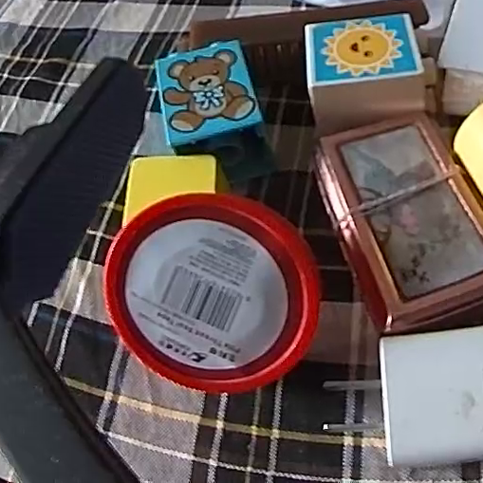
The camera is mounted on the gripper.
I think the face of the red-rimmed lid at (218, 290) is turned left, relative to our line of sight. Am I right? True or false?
true
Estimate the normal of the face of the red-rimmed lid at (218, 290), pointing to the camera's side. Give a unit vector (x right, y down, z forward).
[-0.10, 0.06, -0.99]
